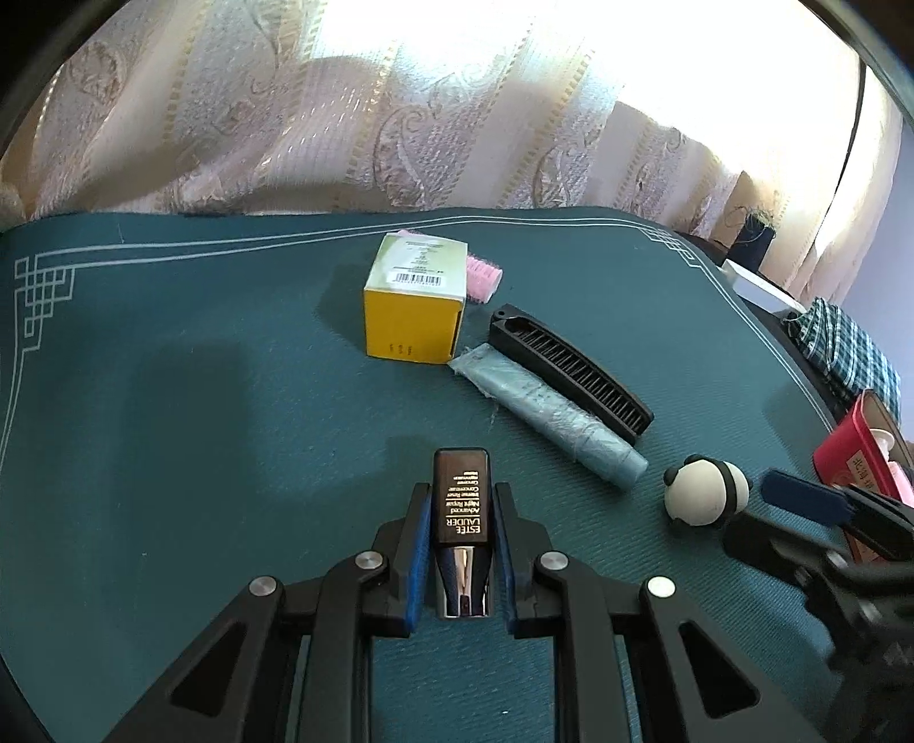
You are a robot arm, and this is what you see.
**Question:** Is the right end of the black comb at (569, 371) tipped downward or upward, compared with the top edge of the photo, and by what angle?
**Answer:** Downward by 37°

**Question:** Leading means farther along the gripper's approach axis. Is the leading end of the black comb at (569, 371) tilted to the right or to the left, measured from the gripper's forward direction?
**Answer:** To the left

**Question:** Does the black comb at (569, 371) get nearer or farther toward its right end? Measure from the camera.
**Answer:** Nearer

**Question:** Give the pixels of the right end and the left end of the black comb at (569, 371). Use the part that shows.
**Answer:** (644, 431) and (492, 316)

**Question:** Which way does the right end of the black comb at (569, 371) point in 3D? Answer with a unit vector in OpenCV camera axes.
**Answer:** (0.69, 0.57, -0.45)

